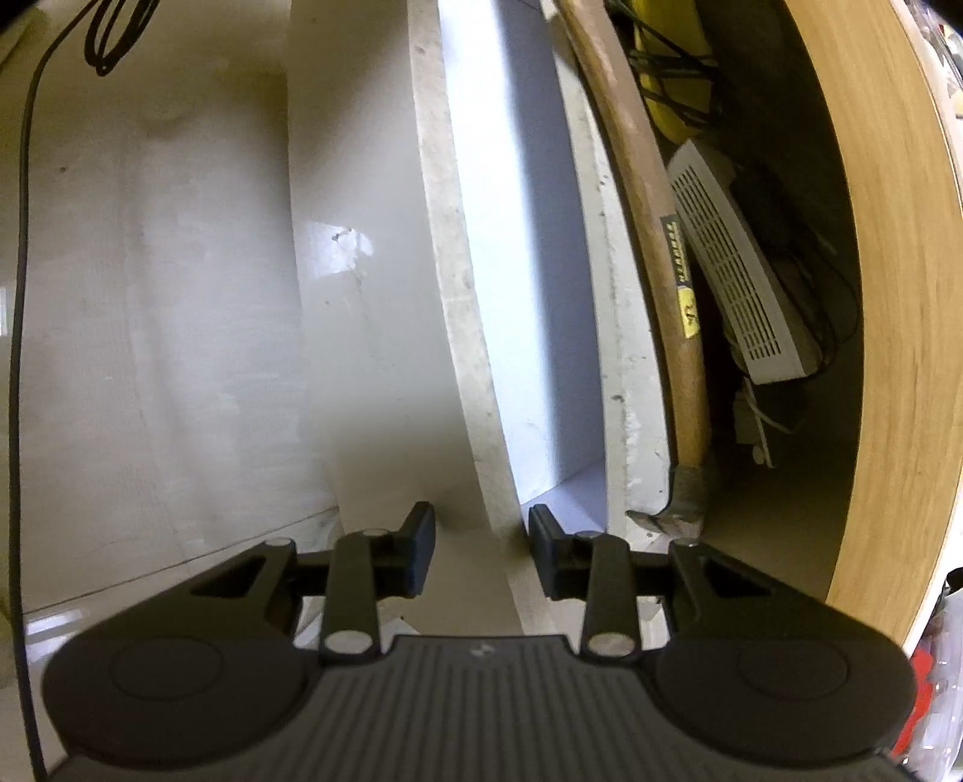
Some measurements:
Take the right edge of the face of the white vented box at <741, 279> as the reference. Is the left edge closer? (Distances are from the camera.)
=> no
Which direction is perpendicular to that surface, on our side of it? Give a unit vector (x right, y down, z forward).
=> [-0.88, 0.21, -0.42]
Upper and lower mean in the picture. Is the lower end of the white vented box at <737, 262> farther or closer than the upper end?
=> closer
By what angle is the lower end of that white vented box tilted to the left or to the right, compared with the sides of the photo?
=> 23° to the right
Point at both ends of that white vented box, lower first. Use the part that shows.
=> <781, 385> and <678, 146>
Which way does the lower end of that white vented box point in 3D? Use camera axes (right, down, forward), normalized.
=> [0.29, 0.95, -0.13]
